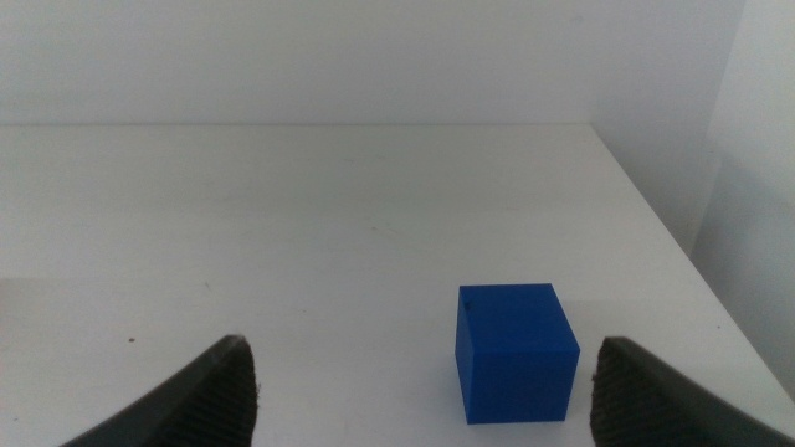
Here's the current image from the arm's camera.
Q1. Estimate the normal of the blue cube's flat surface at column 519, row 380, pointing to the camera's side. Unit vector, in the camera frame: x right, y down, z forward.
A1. x=0.05, y=0.53, z=-0.84

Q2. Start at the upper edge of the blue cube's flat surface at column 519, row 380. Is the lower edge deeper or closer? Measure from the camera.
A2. deeper

